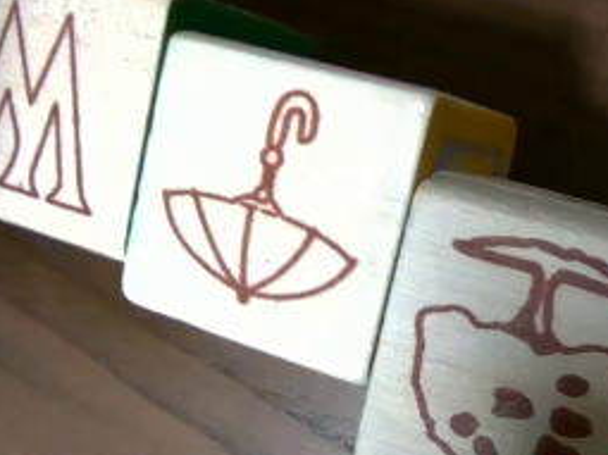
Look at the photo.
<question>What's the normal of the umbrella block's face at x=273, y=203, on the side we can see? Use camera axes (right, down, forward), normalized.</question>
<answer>[-0.50, 0.02, -0.86]</answer>
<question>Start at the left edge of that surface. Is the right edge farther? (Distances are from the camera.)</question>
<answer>No.</answer>
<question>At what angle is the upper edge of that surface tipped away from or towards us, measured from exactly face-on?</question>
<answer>0 degrees.</answer>
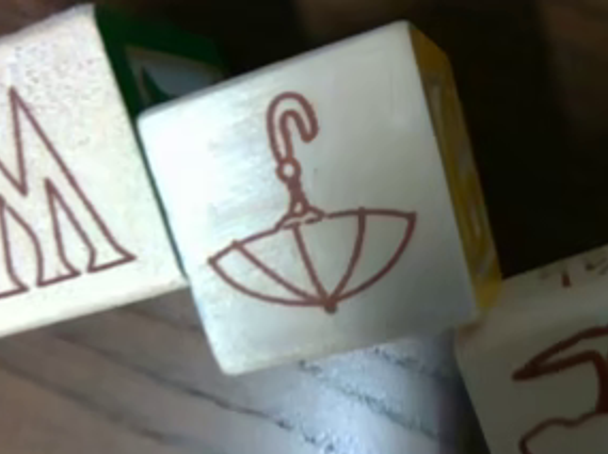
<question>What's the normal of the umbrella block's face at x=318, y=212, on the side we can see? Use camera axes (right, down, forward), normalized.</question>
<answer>[-0.33, 0.09, -0.94]</answer>
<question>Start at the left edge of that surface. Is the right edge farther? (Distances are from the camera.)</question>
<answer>No.</answer>
